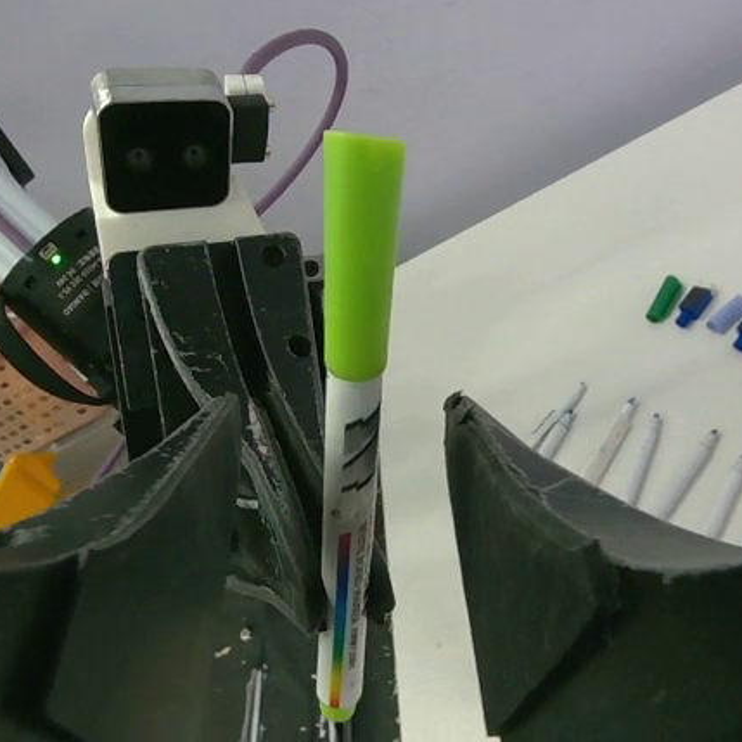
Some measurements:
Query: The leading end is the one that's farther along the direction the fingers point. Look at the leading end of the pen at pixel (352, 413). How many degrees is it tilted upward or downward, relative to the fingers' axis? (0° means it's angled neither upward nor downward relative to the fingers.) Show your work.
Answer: Ends: upper (364, 133); lower (339, 722)
Axis, lower to upper (right, down, forward): (0.05, -0.84, -0.53)
Fingers: (-0.02, -0.81, 0.58)
Result: Upward by 68 degrees.
